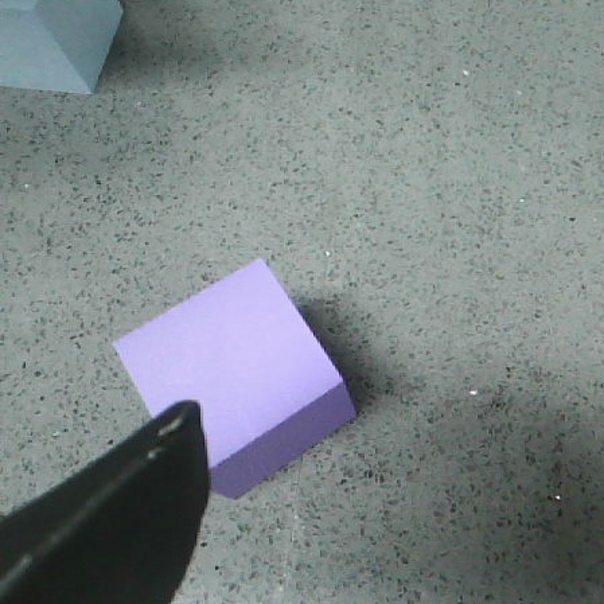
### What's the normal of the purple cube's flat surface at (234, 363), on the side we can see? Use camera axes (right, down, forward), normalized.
[-0.14, -0.35, -0.93]

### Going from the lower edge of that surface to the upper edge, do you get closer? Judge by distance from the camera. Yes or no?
No

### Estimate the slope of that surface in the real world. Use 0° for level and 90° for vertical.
1 deg

